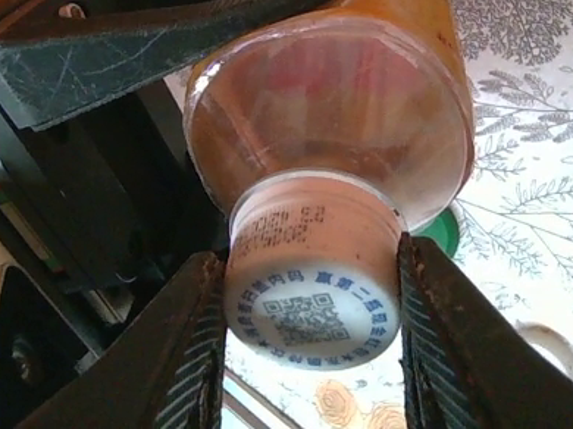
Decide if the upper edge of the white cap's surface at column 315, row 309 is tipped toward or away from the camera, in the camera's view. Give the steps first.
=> Normal (right, down, forward): [-0.13, 0.66, -0.74]
Result: Toward the camera.
